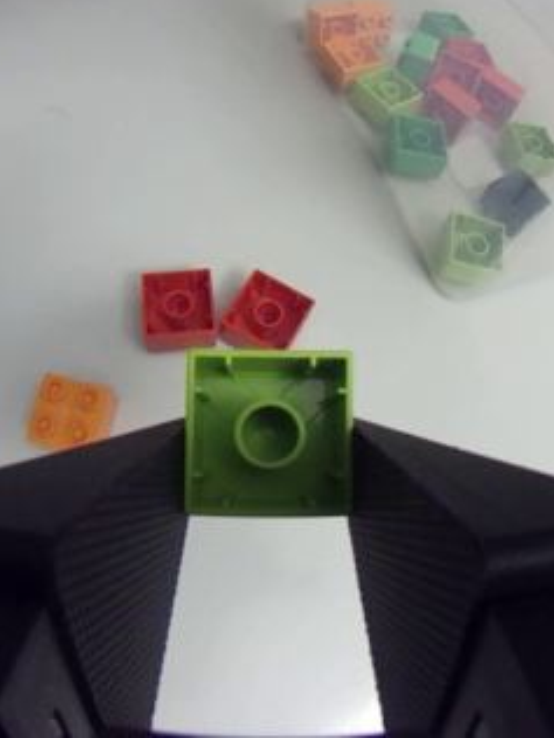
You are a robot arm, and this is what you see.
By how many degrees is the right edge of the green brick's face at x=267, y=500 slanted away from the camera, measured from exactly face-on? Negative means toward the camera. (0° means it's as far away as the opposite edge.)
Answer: 0
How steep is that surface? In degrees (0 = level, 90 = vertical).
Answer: 14°
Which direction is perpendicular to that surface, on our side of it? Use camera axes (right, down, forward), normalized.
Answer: (0.02, -0.10, -0.99)
